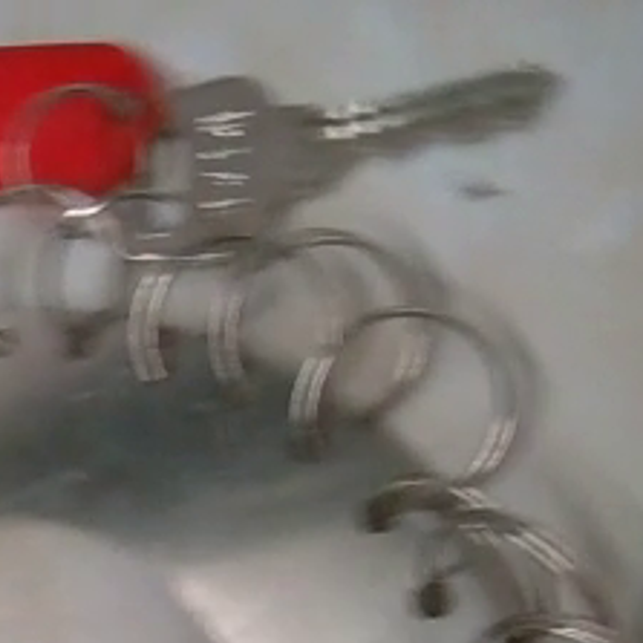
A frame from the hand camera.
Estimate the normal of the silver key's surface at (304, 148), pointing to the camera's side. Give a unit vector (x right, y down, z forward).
[-0.20, -0.41, -0.89]
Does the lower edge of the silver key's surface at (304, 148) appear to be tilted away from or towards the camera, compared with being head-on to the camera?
towards the camera
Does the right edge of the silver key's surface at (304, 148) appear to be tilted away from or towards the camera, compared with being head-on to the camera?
towards the camera
